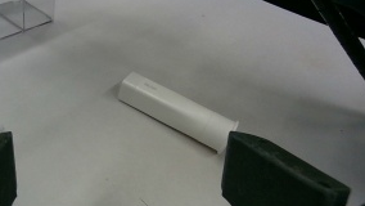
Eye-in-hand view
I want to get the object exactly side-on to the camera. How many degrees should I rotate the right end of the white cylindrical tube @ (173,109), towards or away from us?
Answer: turn it away from us by 8°
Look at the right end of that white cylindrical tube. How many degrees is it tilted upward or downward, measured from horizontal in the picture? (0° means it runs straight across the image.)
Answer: downward by 27°
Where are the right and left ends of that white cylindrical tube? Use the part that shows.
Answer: (230,138) and (121,83)
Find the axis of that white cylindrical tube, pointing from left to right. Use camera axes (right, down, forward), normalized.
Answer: [0.88, 0.46, -0.11]
